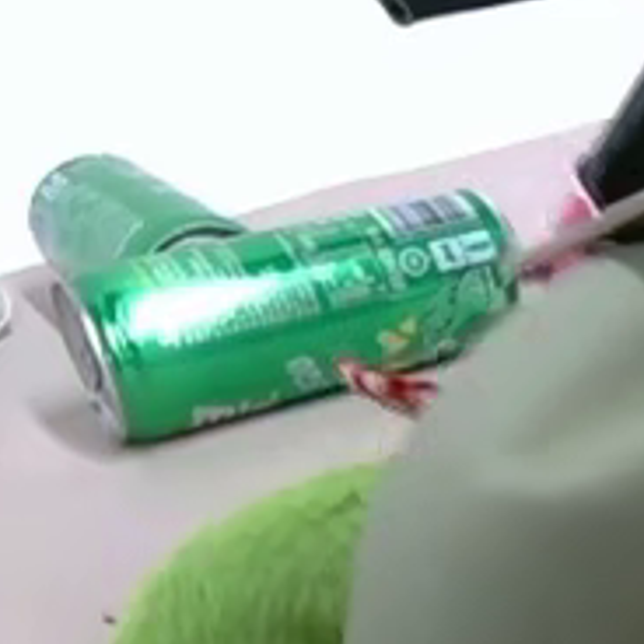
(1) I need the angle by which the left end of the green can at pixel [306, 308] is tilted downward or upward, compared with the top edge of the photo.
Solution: 16° down
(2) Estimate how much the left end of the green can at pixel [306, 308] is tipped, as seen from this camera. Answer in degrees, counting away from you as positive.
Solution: -18
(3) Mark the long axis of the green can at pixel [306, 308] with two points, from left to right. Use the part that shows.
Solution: [82, 372] and [514, 250]
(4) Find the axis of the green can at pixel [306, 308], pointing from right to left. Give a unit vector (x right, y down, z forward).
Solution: x=-0.90, y=0.30, z=-0.31
